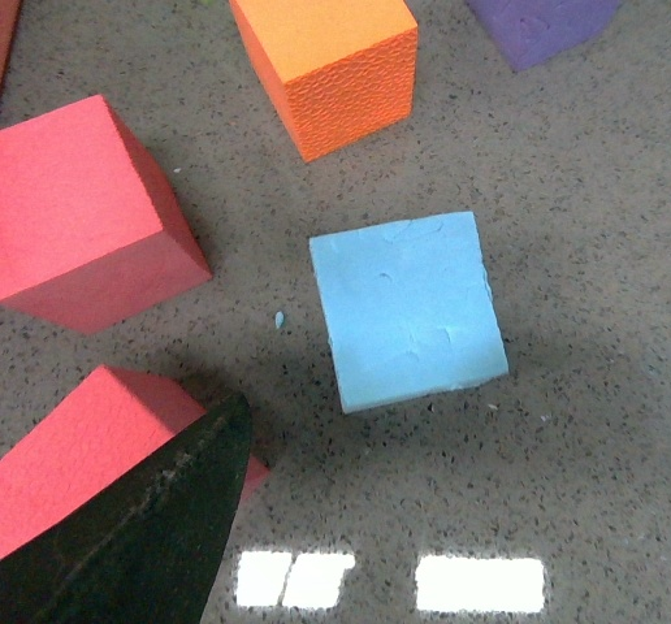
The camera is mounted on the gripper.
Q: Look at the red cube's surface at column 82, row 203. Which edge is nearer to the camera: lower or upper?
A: the lower edge
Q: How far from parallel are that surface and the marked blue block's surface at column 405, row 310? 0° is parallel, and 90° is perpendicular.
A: 1°
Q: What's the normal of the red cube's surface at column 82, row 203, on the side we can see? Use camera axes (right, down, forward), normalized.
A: [-0.07, -0.26, -0.96]
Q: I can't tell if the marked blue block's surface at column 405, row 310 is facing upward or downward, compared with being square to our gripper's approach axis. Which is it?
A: up
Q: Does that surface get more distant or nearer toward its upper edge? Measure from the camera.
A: more distant
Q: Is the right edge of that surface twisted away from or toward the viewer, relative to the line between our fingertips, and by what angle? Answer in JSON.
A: {"direction": "away", "degrees": 4}
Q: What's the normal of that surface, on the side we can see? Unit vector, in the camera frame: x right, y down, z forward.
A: [-0.05, -0.25, -0.97]
